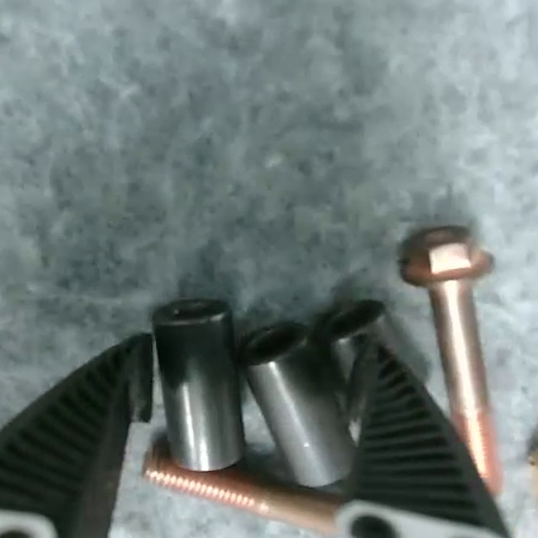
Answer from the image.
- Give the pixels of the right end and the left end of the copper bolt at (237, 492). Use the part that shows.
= (338, 515) and (142, 470)
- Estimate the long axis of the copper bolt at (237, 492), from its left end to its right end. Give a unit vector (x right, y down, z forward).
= [0.96, 0.23, 0.16]
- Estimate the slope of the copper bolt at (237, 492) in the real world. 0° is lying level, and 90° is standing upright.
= 11°
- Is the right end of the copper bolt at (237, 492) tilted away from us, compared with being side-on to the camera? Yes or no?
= Yes
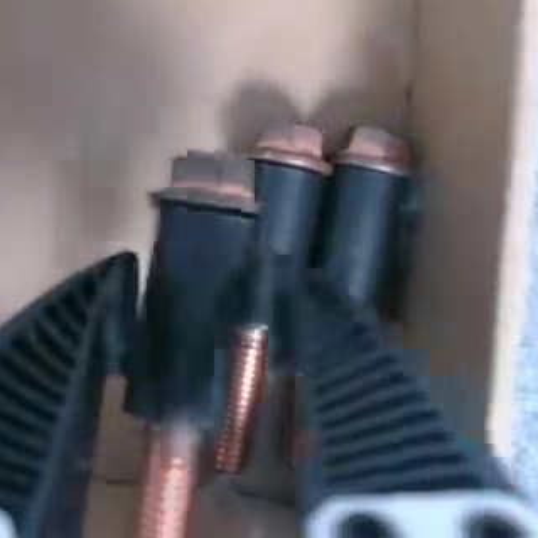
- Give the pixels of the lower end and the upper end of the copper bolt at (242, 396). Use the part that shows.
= (228, 473) and (255, 324)
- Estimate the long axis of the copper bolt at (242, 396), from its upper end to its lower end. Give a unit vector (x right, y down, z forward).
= [-0.16, 0.84, 0.51]
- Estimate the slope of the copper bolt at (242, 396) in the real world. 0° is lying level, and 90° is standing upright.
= 30°
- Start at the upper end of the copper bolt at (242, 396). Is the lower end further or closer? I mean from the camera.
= Further
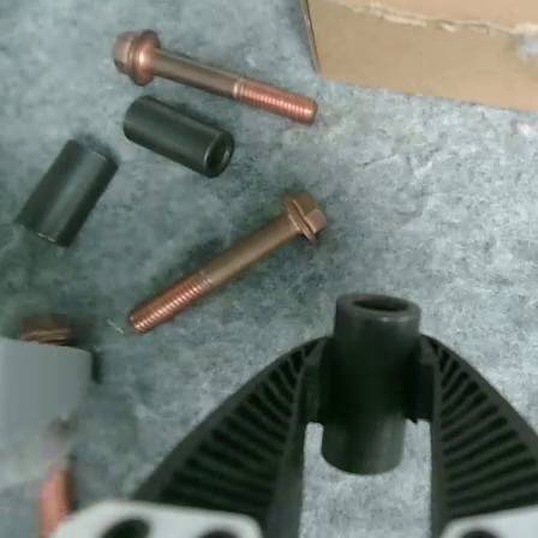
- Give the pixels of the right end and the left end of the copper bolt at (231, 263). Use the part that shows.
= (319, 205) and (132, 326)
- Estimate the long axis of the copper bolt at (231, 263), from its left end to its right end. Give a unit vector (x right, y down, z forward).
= [0.83, -0.56, -0.09]
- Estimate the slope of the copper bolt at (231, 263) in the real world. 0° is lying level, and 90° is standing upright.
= 2°
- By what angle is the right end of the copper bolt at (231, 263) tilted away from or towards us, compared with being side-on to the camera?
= 8° towards
